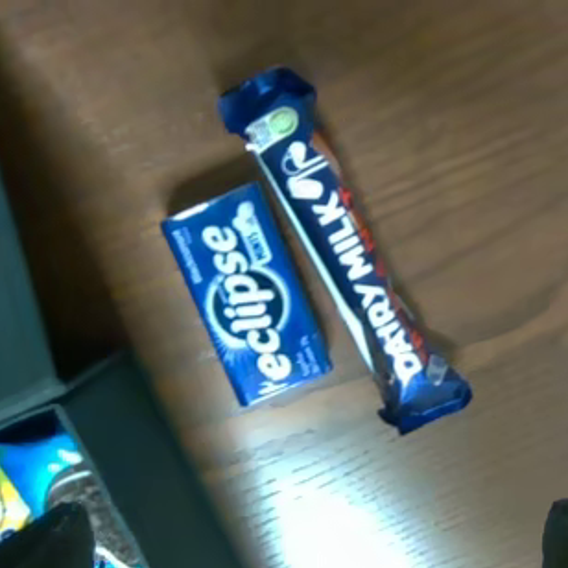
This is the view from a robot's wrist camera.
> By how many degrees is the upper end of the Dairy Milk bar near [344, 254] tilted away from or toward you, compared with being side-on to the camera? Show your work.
Ends: upper [252, 76]; lower [432, 423]
Axis, lower to upper (right, down, forward): (-0.47, -0.88, -0.06)
Result: toward me by 4 degrees
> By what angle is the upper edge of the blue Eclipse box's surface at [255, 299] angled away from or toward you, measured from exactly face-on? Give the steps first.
Normal (right, down, forward): (0.02, 0.10, -0.99)
Result: toward me by 7 degrees
